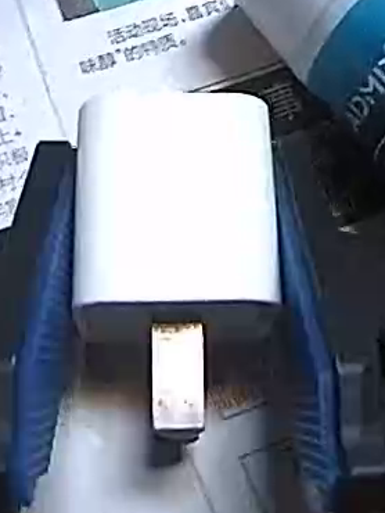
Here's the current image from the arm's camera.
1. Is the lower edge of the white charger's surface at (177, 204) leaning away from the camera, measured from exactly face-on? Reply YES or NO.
NO
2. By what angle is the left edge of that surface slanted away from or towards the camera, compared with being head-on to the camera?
5 deg towards
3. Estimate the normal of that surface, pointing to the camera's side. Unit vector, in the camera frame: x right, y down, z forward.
x=0.10, y=-0.26, z=-0.96
